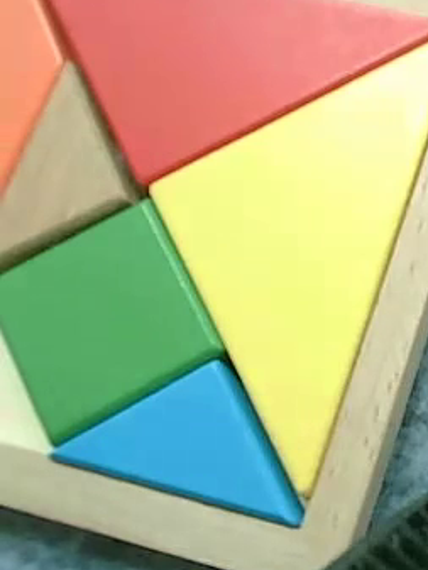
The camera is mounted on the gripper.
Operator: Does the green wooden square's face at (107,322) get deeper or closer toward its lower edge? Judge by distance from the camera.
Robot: Closer
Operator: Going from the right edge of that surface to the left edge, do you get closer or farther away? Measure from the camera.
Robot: Farther away
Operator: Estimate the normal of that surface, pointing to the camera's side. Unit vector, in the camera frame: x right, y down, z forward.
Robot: x=-0.40, y=-0.27, z=-0.87
